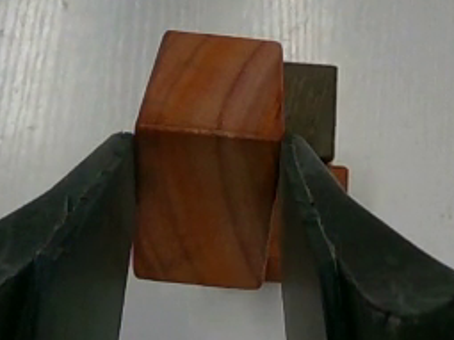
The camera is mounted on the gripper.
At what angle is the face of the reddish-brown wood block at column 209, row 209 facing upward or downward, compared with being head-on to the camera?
downward by 40°
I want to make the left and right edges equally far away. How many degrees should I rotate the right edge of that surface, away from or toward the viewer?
turn it away from the viewer by 5°
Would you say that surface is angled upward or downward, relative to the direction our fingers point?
upward
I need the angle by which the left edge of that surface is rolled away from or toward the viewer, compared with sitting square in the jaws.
away from the viewer by 2°
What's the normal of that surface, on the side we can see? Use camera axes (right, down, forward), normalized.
[-0.05, 0.60, -0.80]
